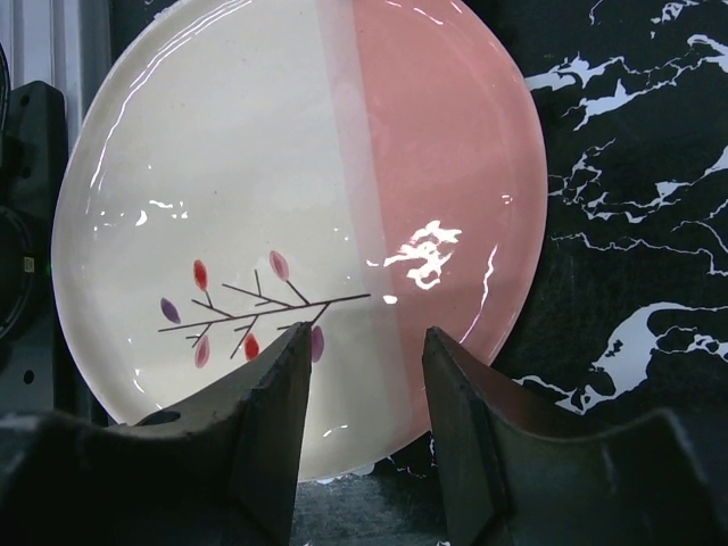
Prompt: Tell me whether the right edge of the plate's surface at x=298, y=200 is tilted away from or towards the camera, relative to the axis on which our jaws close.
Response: Towards.

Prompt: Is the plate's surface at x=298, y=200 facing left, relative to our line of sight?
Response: Yes.

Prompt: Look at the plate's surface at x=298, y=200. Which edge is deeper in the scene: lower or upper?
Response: Upper.

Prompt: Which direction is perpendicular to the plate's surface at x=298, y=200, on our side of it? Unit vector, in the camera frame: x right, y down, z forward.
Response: [-0.29, -0.14, -0.95]

